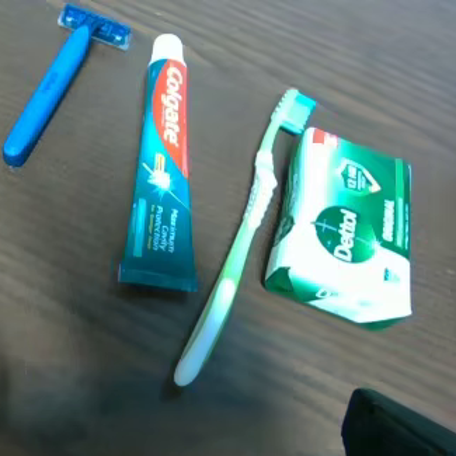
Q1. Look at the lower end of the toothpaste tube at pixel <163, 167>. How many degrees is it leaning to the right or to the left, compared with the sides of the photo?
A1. left by 4 deg

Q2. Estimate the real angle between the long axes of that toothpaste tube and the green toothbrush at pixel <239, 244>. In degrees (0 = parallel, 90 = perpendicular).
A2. 20 deg

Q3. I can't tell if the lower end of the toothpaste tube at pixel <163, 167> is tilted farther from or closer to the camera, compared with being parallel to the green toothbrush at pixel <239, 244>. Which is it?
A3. farther

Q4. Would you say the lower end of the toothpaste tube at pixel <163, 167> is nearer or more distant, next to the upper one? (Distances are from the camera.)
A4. nearer

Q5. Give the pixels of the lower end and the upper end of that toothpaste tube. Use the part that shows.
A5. <154, 289> and <172, 34>

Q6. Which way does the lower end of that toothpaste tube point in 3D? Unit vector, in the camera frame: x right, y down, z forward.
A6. x=0.00, y=0.90, z=-0.43

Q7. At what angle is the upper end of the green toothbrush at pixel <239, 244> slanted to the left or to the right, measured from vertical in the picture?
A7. right by 18 deg

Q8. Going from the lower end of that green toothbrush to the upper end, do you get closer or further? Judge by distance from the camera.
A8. further

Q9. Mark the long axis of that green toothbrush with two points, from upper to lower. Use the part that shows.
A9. <291, 88> and <190, 390>

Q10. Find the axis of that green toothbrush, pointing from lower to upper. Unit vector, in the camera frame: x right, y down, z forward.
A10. x=0.26, y=-0.75, z=0.61

